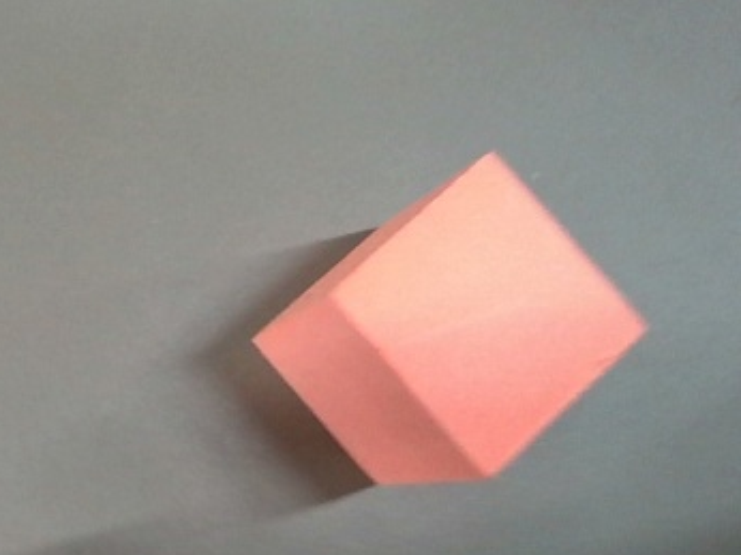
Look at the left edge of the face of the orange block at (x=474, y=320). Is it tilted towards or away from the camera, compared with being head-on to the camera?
Towards
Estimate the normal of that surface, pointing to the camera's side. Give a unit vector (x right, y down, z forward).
[0.41, -0.25, -0.88]
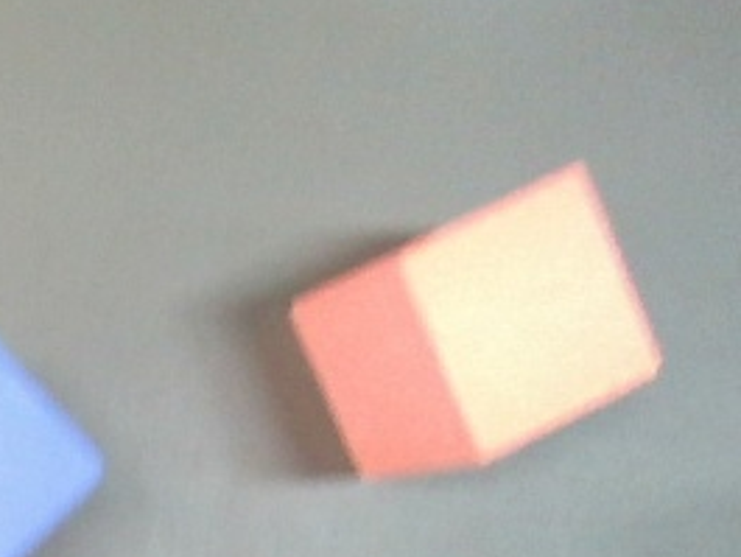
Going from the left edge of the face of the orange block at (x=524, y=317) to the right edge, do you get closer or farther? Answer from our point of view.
Farther
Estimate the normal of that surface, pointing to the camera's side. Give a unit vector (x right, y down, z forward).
[0.49, -0.23, -0.84]
